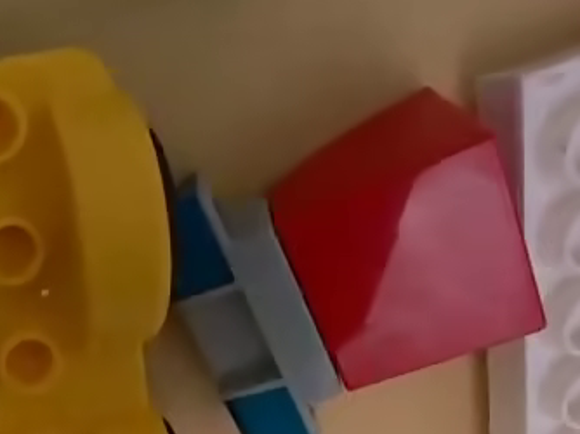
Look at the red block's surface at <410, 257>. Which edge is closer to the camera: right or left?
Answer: left
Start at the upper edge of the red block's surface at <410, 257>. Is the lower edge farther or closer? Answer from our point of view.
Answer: farther
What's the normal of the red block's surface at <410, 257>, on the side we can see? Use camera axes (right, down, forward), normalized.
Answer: [0.15, 0.24, -0.96]
